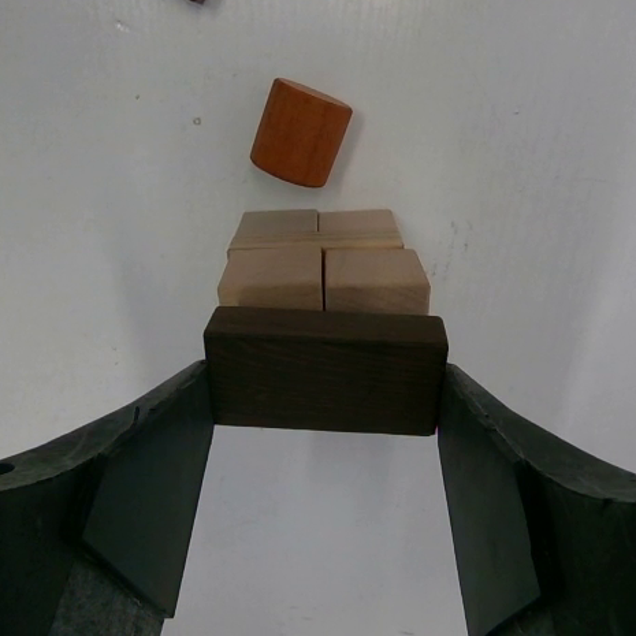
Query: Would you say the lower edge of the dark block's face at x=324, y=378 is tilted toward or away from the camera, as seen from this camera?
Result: Away
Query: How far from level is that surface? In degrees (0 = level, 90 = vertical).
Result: 7 degrees
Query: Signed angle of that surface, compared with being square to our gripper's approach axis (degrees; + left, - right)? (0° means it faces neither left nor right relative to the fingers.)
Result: 4
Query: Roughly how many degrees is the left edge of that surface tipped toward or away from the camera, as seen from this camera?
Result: Away by 7 degrees
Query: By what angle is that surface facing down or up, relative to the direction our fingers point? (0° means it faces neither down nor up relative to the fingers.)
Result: Up by 23 degrees
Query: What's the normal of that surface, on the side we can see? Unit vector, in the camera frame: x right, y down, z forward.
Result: x=-0.12, y=0.47, z=-0.87
